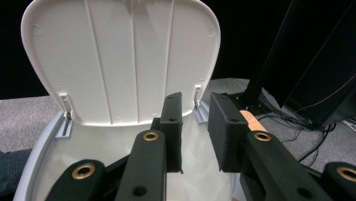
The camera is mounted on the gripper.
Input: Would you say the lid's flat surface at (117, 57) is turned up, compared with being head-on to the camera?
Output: no
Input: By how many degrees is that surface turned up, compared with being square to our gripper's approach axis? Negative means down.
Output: -25
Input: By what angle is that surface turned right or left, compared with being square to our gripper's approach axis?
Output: right by 15 degrees
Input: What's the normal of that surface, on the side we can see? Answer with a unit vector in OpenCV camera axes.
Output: x=0.23, y=0.67, z=-0.70
